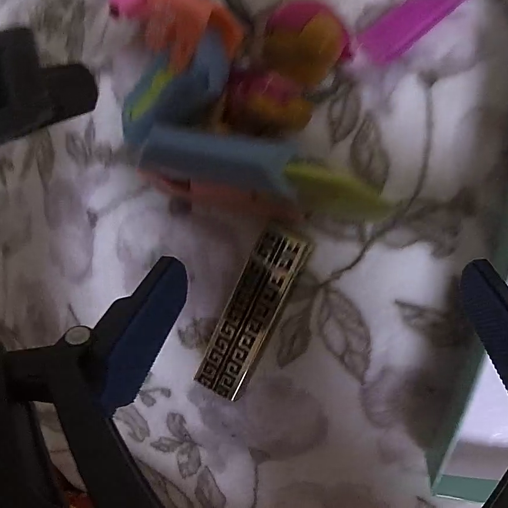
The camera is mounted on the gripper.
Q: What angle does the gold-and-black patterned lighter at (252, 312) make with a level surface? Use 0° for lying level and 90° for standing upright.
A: 0 degrees
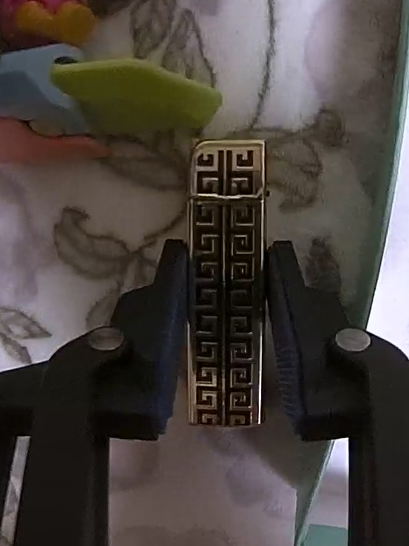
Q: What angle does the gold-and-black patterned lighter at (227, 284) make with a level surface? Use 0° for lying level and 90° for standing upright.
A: 0 degrees
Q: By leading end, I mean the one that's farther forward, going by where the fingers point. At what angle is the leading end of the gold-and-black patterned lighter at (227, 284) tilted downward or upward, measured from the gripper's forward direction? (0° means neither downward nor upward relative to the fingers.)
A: 66 degrees up
